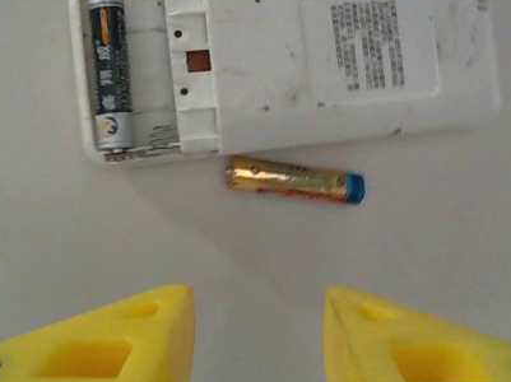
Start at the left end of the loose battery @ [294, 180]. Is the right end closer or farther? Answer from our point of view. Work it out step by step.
Ends: right [365, 189]; left [225, 172]
Axis, left to right (right, down, forward): x=0.96, y=0.12, z=0.25
Result: Farther.
